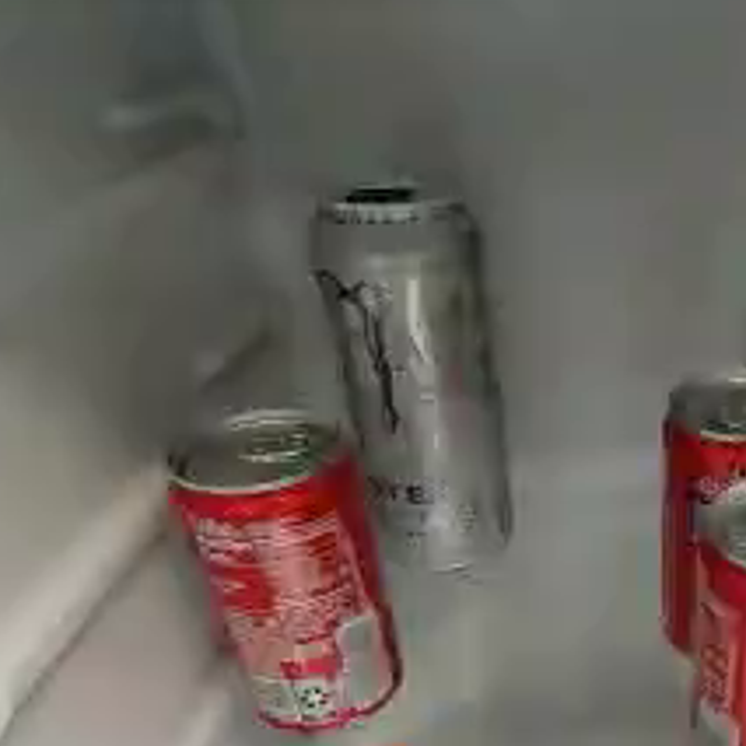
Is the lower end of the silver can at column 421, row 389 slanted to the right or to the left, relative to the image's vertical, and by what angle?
To the right by 11°

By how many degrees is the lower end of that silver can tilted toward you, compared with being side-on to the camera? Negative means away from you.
-25

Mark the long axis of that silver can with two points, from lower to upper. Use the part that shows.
column 455, row 569 and column 384, row 185

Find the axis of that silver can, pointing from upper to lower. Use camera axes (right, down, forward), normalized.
x=0.16, y=0.91, z=0.38

